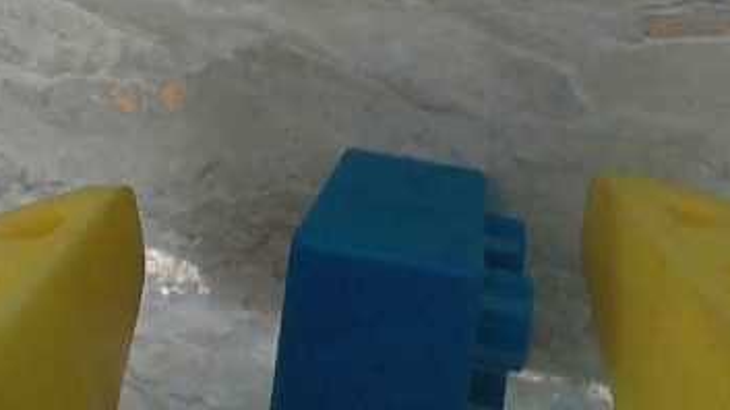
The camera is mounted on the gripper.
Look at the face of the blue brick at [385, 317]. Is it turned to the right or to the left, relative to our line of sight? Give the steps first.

Normal (right, down, forward): (-0.15, 0.33, -0.93)
Result: left

